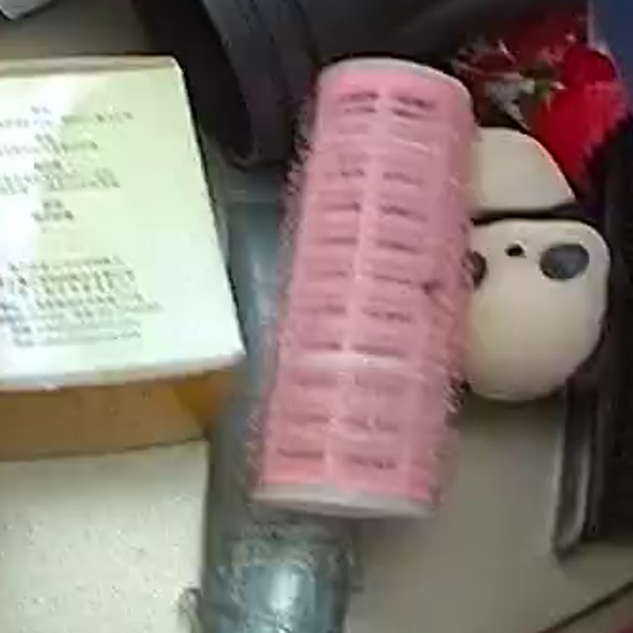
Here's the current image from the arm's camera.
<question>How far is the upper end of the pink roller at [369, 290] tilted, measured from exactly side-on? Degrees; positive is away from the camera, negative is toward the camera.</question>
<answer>14</answer>
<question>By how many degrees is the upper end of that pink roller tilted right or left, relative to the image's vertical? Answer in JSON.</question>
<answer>{"direction": "right", "degrees": 6}</answer>
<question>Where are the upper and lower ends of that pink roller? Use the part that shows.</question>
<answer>[393, 60] and [341, 516]</answer>
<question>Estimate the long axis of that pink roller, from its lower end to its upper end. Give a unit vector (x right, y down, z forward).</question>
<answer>x=0.12, y=-0.97, z=0.21</answer>
